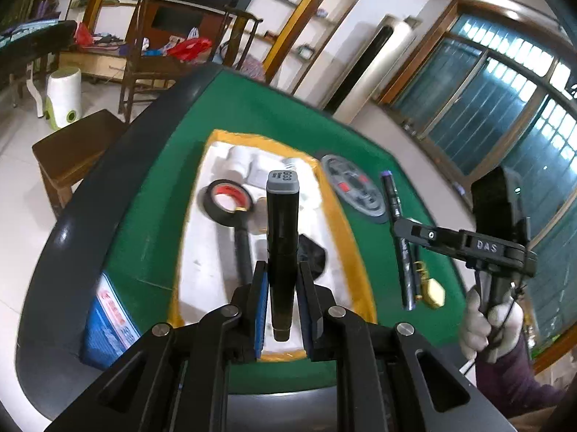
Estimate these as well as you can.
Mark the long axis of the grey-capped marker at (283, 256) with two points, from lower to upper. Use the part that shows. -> (282, 342) and (283, 170)
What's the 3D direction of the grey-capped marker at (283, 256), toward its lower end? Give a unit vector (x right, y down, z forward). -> (-0.02, 0.85, 0.52)
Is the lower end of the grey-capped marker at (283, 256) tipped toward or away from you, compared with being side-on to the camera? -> Away
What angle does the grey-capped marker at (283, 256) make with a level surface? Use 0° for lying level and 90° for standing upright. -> 58 deg
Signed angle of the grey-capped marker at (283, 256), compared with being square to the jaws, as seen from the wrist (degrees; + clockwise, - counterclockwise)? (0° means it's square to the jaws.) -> -1
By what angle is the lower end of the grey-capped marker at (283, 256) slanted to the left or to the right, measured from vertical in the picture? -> 0 deg
